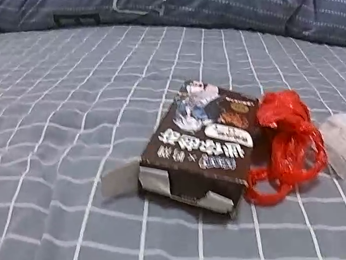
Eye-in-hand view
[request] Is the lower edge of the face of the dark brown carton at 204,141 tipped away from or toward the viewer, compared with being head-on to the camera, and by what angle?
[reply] Toward by 51°.
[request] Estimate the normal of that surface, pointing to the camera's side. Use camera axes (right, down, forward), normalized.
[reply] [0.04, -0.80, -0.60]
